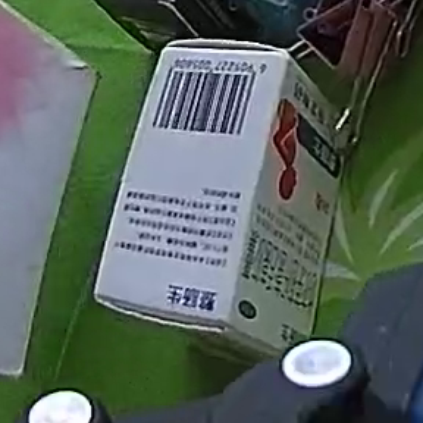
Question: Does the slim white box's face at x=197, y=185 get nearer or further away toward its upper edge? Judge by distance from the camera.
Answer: Further away.

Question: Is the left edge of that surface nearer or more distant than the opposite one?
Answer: More distant.

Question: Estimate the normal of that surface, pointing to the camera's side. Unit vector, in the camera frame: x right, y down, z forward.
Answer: [-0.51, -0.33, -0.79]

